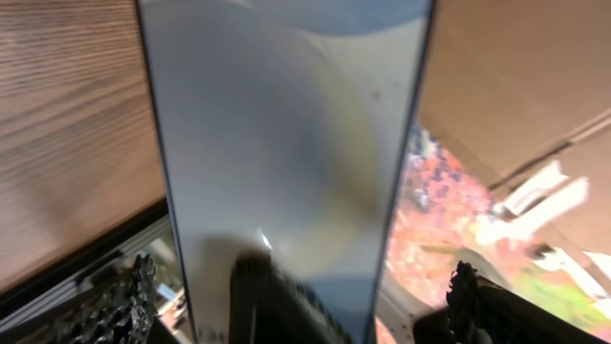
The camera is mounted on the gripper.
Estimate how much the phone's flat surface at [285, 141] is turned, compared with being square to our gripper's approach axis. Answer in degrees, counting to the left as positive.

3

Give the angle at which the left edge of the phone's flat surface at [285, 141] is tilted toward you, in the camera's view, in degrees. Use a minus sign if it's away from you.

-7

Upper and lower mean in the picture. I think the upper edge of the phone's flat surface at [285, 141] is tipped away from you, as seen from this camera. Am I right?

no

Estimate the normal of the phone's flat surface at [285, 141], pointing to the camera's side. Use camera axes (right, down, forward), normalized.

x=-0.05, y=0.43, z=-0.90

